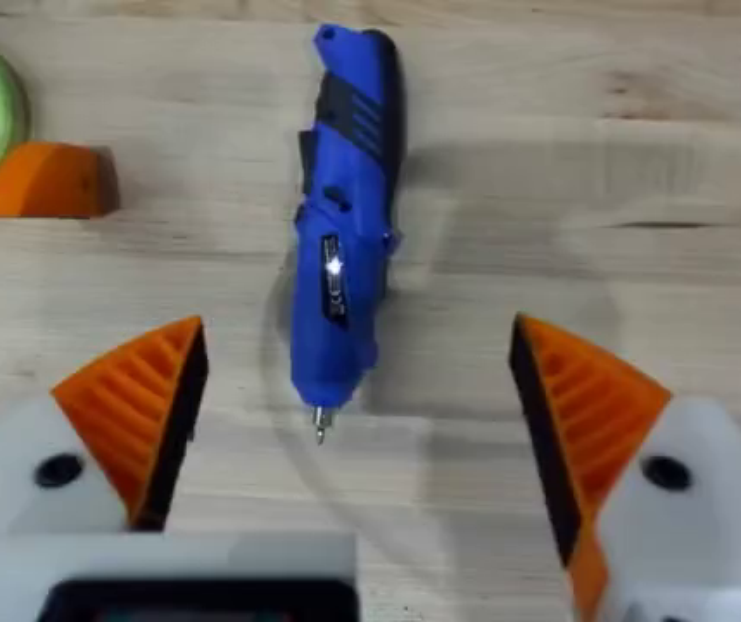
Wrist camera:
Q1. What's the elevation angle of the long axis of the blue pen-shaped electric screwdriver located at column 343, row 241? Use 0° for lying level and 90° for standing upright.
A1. 3°.

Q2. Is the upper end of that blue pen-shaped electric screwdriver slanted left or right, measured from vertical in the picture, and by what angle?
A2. 7° right.

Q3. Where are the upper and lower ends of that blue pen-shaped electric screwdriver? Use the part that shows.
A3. column 371, row 30 and column 317, row 441

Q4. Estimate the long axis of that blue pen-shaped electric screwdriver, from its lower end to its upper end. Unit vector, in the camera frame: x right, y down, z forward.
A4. x=0.13, y=-0.99, z=-0.09

